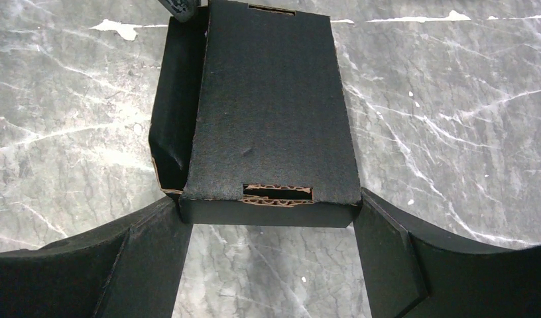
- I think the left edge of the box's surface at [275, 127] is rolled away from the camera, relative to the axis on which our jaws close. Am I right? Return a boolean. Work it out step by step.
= Normal (right, down, forward): x=0.15, y=-0.45, z=-0.88
Line between the fingertips: x=1.00, y=0.00, z=-0.06
Result: false
